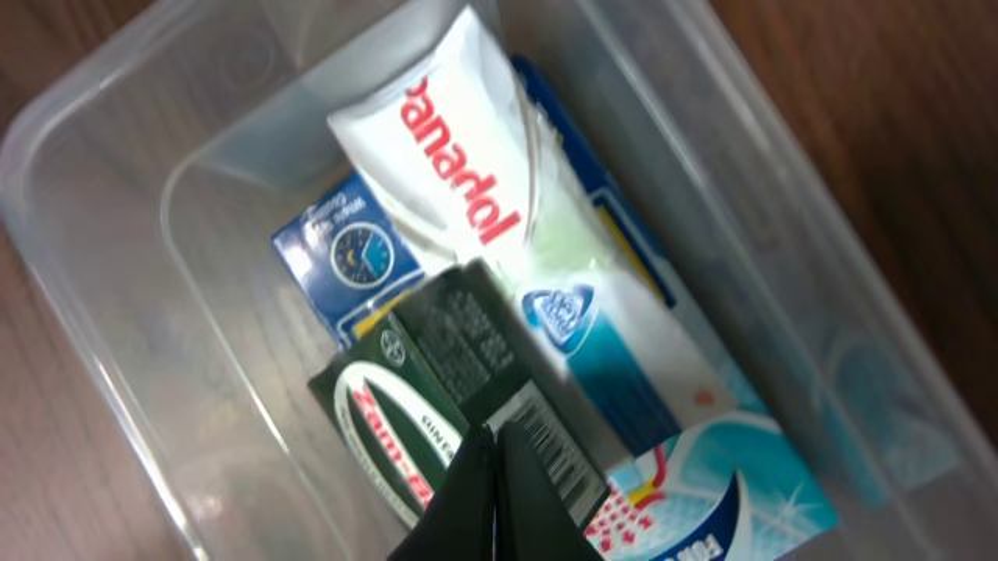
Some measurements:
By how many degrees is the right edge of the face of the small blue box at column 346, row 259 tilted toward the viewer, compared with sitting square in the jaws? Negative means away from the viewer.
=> 16
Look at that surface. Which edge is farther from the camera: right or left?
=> Left
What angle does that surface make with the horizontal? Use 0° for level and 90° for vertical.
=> 10 degrees
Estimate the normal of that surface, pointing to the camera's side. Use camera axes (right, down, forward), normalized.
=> (-0.28, 0.08, -0.96)
